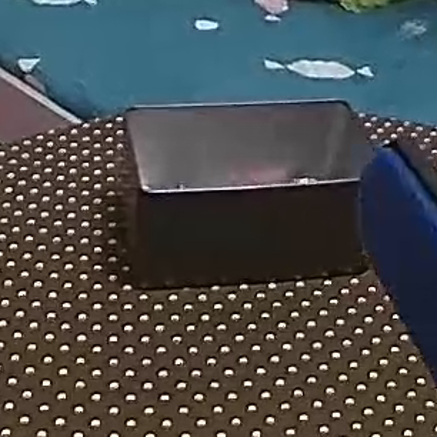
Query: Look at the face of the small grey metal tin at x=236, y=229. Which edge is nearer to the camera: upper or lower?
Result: upper
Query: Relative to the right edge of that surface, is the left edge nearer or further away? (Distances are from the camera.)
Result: nearer
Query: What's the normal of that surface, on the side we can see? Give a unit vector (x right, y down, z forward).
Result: (0.19, 0.58, -0.80)
